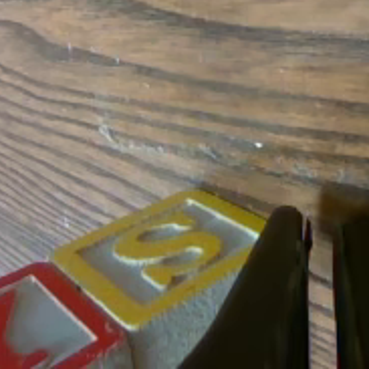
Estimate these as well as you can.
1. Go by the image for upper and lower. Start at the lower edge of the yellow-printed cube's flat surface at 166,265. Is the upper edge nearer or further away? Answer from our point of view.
further away
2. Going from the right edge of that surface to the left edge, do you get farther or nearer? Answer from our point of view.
farther
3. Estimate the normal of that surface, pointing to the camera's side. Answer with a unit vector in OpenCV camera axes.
[-0.15, -0.92, -0.37]
